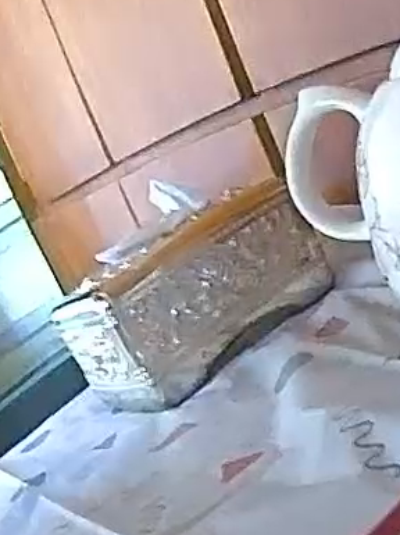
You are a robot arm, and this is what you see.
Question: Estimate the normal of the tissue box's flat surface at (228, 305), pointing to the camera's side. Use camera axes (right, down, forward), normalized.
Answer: x=0.42, y=-0.10, z=-0.90

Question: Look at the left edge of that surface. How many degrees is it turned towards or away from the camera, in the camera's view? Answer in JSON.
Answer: {"direction": "towards", "degrees": 27}

